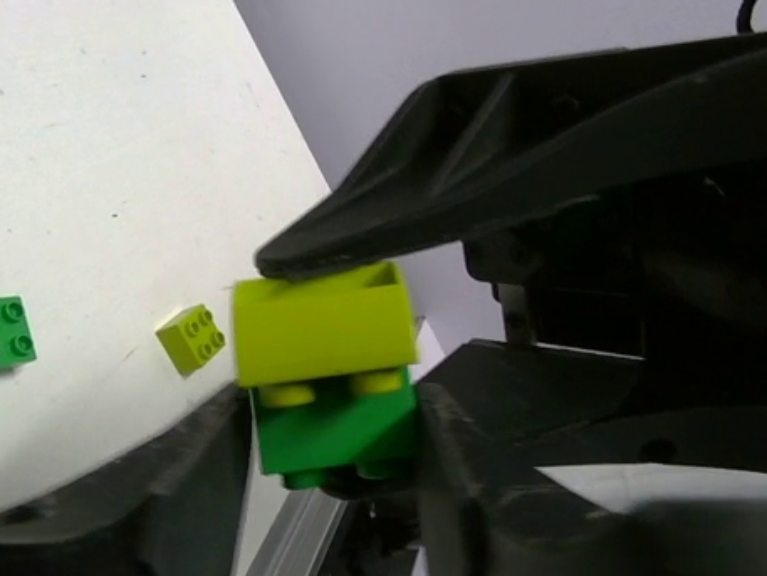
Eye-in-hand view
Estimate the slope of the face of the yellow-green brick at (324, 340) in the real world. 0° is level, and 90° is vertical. 63 deg
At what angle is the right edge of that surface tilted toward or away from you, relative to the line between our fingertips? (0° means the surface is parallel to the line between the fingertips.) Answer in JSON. {"direction": "toward", "degrees": 1}
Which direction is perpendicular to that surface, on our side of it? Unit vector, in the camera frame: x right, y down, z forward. [0.01, -0.19, -0.98]
